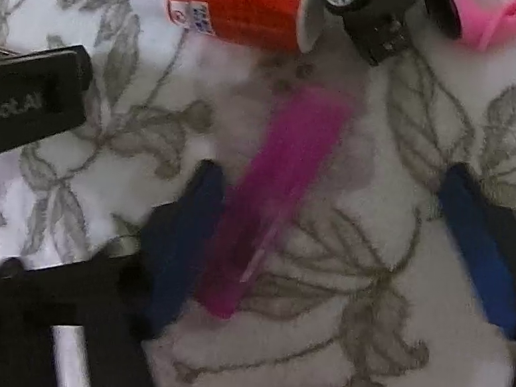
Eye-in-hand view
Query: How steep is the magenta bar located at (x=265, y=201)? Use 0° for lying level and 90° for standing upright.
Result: 1°
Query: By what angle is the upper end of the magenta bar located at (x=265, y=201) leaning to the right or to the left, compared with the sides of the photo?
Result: Right by 29°
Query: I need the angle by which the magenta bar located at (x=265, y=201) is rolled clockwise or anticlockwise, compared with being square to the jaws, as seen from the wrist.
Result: Clockwise by 32°
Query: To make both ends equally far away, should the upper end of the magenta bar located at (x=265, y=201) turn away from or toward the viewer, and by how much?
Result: Turn it away from the viewer by 6°
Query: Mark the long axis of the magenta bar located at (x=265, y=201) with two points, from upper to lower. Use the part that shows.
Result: (x=326, y=90) and (x=204, y=311)
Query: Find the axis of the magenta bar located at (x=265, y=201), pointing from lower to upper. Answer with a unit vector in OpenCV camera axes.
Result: x=0.48, y=-0.87, z=-0.09
